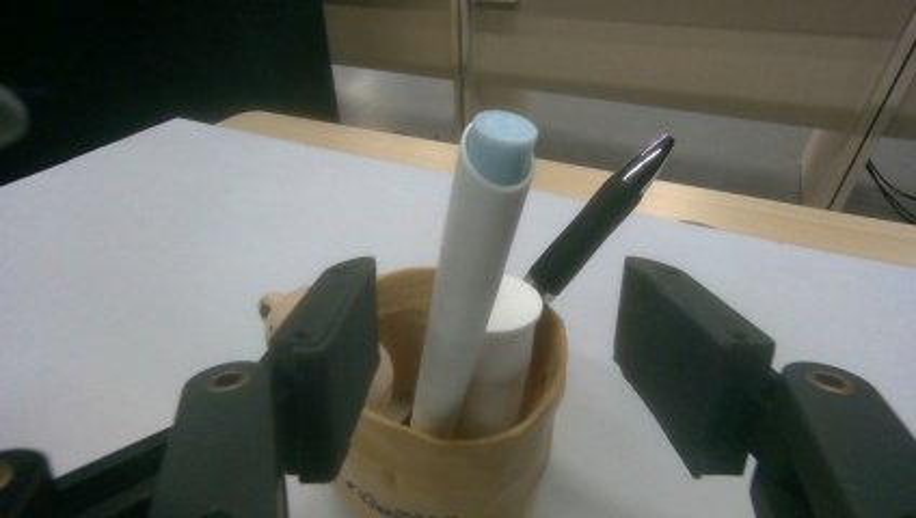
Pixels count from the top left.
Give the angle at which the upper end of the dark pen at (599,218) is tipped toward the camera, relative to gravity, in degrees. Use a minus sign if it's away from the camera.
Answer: -25
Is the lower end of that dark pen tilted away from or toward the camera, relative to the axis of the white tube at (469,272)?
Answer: Toward.
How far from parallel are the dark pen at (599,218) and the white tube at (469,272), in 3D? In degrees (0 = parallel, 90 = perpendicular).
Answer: 31°.
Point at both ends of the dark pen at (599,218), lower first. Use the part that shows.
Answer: (534,291) and (671,137)
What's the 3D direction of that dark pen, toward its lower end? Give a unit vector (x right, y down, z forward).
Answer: (-0.58, 0.74, 0.34)
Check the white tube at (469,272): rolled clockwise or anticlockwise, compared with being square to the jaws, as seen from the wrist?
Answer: Clockwise.
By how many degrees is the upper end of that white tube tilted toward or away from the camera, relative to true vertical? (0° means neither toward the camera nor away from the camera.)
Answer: 5° toward.
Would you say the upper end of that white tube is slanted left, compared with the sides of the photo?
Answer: No.
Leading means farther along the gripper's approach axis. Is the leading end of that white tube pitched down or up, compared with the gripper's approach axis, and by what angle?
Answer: 65° down.
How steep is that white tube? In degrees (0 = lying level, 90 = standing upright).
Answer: 78°.
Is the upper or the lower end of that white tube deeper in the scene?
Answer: Lower.
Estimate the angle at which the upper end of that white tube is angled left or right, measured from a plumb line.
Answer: 11° right.
